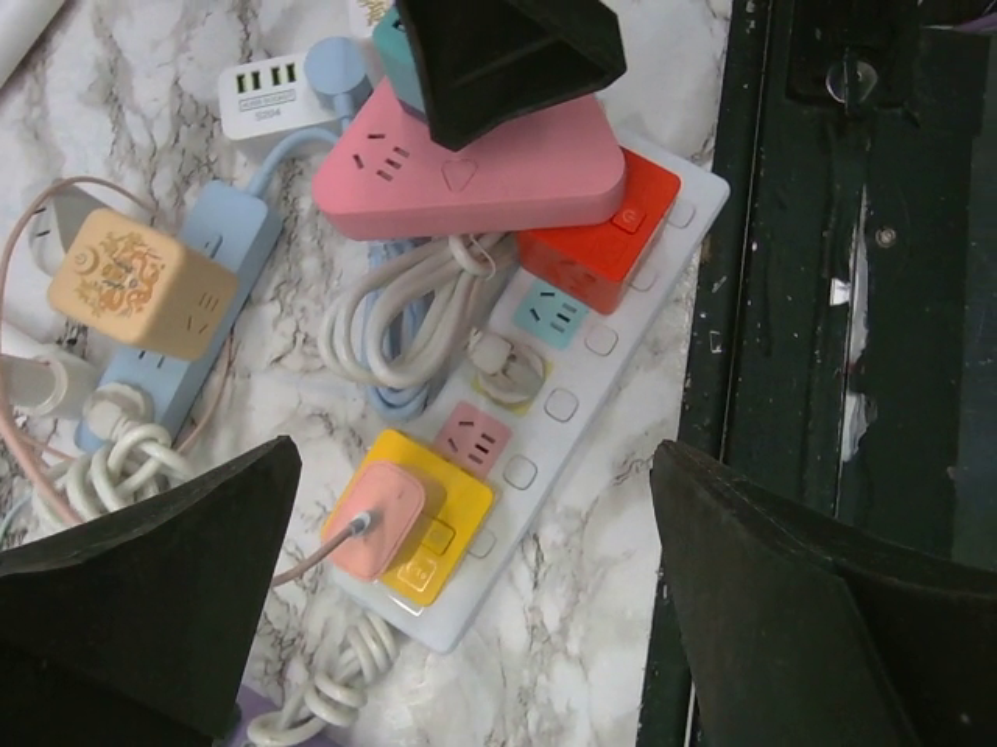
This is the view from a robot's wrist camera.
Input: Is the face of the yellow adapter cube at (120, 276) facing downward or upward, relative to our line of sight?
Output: upward
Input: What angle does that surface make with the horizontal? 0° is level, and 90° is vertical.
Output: 2 degrees
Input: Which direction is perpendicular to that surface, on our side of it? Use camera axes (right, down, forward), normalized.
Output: (-0.05, -0.13, -0.99)
